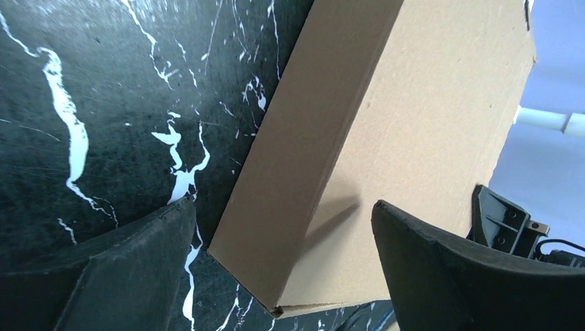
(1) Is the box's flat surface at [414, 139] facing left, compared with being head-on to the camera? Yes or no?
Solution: No.
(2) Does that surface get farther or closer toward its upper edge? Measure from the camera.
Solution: Closer.
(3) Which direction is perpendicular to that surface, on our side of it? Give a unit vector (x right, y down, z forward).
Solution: (0.67, 0.25, -0.70)
